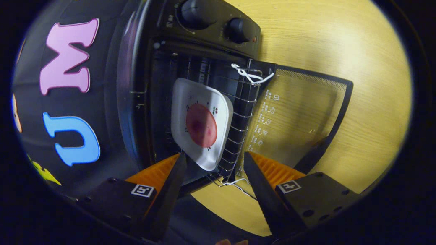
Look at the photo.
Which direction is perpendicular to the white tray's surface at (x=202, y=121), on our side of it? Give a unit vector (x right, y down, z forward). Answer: [-0.67, 0.21, -0.71]
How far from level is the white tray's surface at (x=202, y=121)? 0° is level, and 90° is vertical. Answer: 1°.
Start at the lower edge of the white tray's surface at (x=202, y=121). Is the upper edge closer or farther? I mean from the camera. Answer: Closer.
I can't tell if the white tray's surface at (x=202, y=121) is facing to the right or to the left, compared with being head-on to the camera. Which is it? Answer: To the left.
